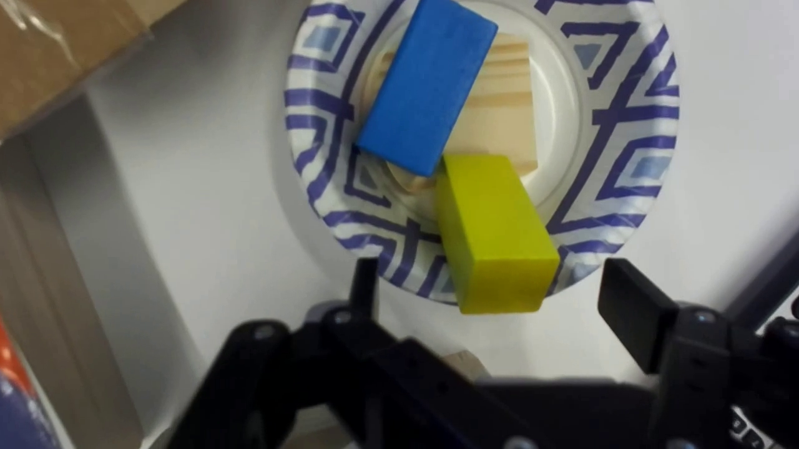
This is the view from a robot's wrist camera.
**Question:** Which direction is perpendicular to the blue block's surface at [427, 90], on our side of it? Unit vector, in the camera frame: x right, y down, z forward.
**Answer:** x=0.05, y=0.09, z=-0.99

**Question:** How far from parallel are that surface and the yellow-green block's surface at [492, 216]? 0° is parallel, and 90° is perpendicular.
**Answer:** 56 degrees

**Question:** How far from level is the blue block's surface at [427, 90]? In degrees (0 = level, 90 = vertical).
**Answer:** 3 degrees

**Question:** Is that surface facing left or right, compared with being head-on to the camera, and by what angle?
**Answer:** 6 degrees right

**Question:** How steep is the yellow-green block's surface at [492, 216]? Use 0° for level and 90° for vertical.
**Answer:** 55 degrees

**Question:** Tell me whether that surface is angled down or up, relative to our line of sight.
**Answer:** up

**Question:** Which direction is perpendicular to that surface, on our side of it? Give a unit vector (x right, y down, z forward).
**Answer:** x=0.05, y=-0.78, z=-0.62

